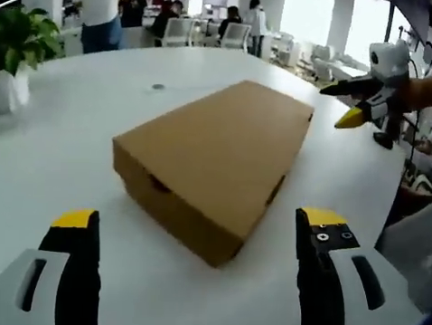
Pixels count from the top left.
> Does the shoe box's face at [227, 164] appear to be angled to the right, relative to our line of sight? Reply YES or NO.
YES
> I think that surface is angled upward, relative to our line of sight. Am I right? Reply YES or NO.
YES
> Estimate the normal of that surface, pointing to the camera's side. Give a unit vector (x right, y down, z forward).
(0.16, -0.70, -0.69)
